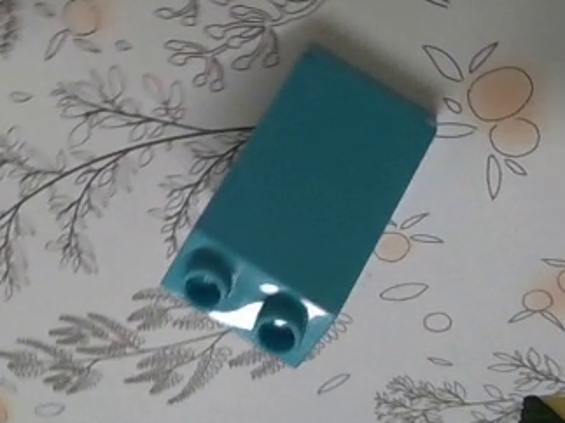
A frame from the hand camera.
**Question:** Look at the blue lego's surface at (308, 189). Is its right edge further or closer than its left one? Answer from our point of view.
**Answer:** Further.

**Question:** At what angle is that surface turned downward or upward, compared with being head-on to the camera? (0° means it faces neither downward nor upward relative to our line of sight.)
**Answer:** 13 degrees upward.

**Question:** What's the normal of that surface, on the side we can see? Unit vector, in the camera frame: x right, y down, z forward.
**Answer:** x=0.23, y=-0.19, z=-0.96

